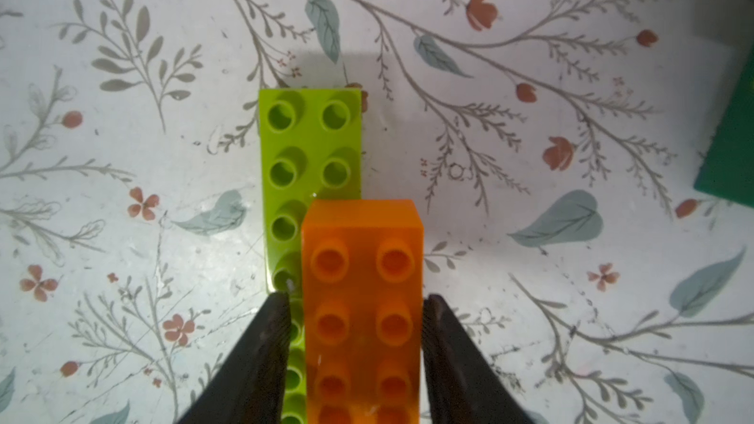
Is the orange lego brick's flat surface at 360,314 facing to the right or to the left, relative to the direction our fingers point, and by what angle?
0°
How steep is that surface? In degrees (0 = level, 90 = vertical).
1°
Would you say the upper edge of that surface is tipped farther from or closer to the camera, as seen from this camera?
closer
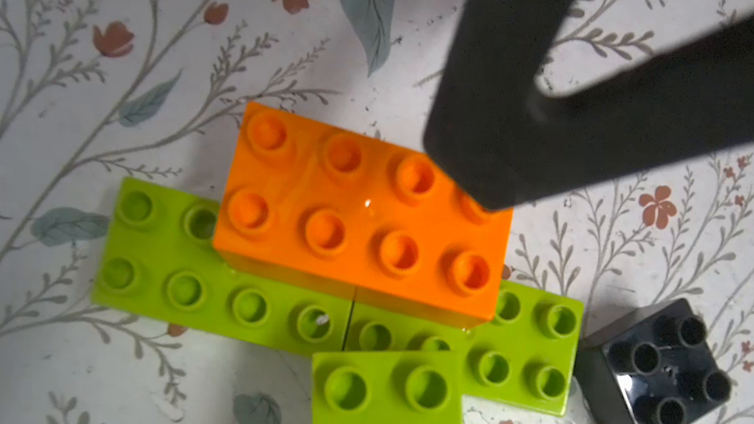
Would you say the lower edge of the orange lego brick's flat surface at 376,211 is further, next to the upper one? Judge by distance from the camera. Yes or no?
no
